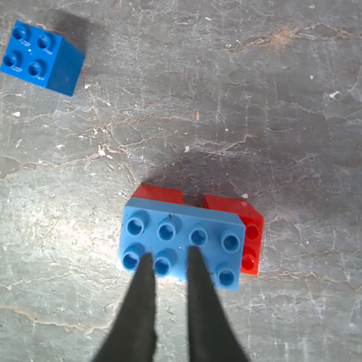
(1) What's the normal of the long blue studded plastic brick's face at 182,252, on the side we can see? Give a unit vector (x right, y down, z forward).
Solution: [0.02, 0.22, -0.98]
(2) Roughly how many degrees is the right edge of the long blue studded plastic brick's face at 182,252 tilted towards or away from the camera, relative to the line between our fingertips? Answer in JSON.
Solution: {"direction": "towards", "degrees": 1}
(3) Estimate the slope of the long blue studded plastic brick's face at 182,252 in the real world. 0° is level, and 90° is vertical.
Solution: 3°
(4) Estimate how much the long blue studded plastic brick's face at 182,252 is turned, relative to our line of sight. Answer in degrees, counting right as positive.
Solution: 1
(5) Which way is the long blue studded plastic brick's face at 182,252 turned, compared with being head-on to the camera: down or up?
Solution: Down
